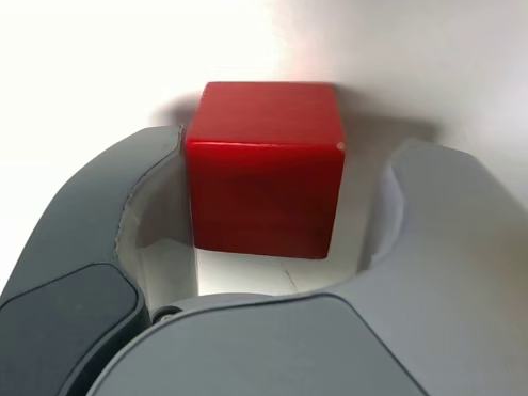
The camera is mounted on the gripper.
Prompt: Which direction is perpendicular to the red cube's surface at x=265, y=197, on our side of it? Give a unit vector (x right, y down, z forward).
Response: x=-0.07, y=0.55, z=-0.83

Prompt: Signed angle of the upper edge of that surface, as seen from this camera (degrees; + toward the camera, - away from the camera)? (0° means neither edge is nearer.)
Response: 33

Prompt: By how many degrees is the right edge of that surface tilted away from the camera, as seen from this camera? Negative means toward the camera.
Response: -5

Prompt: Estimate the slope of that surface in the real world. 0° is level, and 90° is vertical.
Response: 5°.

